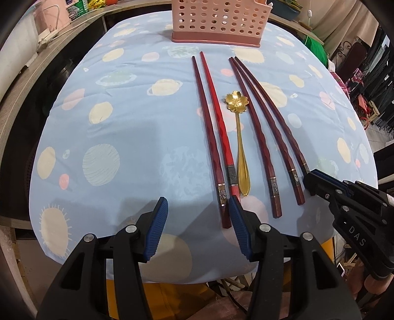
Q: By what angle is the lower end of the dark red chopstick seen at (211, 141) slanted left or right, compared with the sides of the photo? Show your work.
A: Ends: lower (227, 228); upper (192, 56)
Result: 11 deg right.
